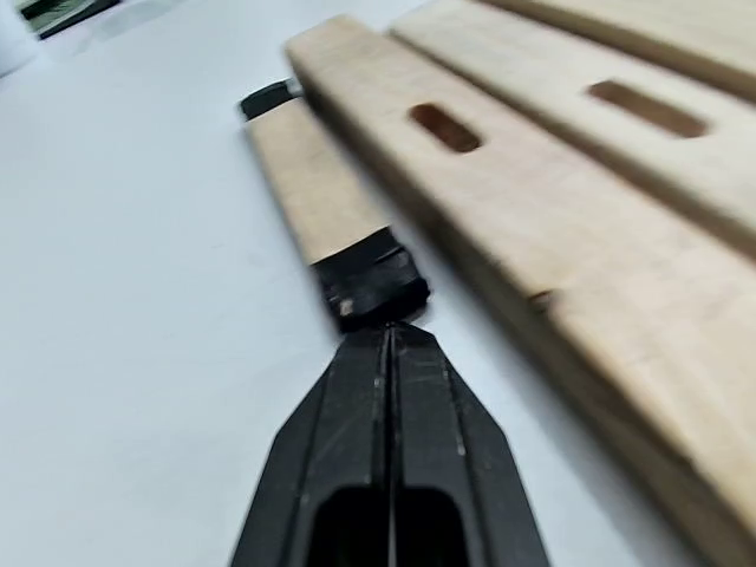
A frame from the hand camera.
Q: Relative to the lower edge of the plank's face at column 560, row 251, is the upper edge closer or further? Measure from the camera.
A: Further
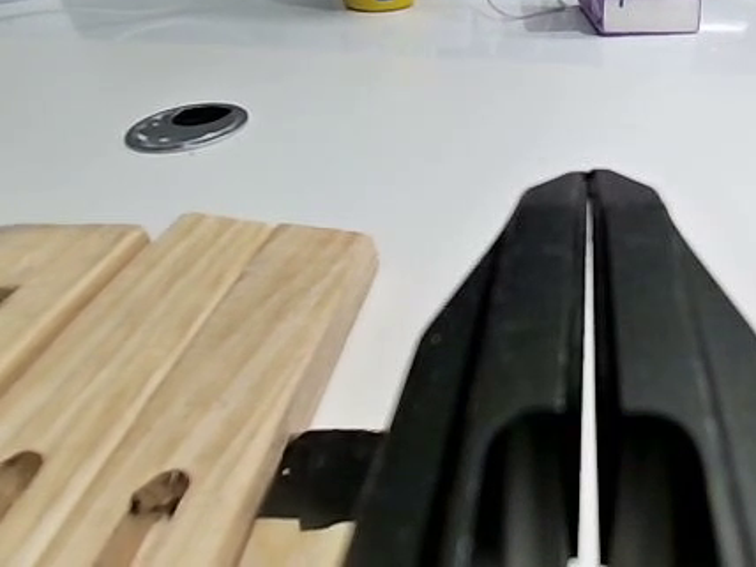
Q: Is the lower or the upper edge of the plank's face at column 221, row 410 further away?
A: Upper
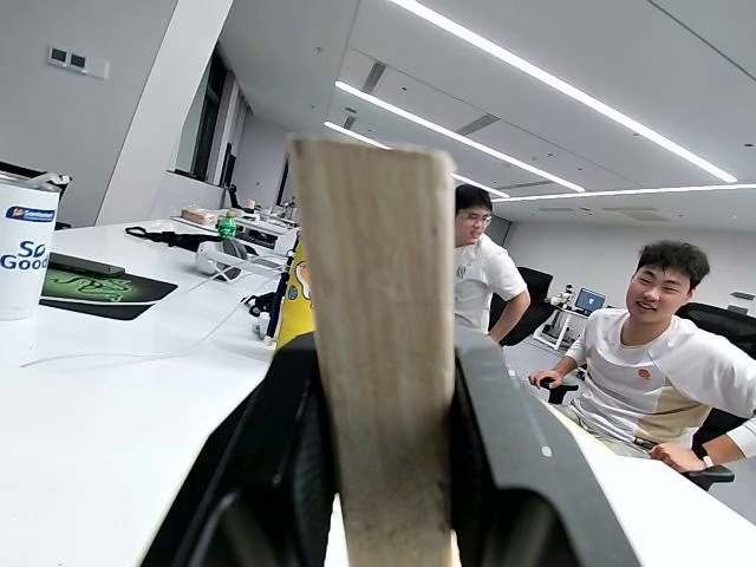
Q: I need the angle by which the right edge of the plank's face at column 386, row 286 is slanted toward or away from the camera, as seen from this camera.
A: 0 degrees
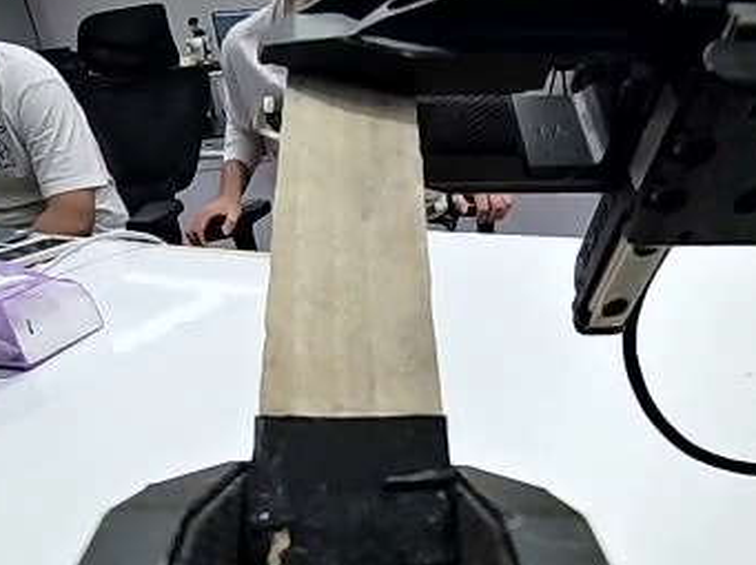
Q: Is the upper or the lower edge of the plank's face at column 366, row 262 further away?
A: Upper
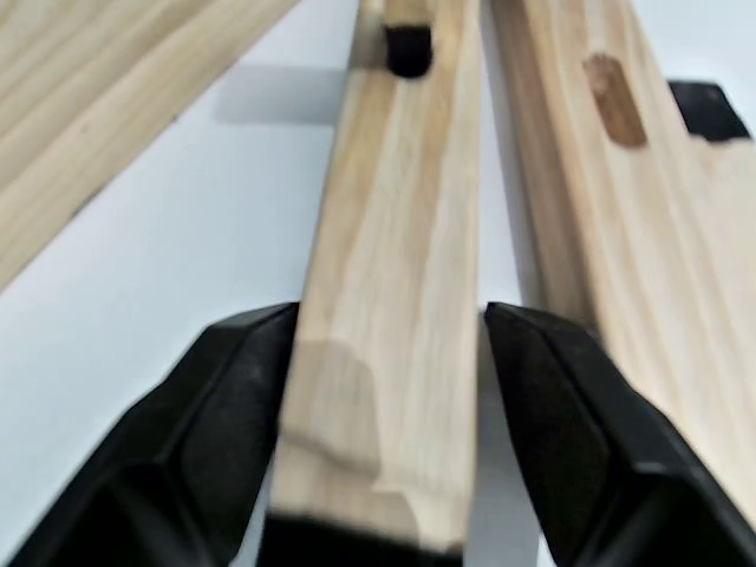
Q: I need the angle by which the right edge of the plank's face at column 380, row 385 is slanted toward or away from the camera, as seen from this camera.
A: 2 degrees toward
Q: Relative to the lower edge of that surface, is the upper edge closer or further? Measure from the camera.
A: Further
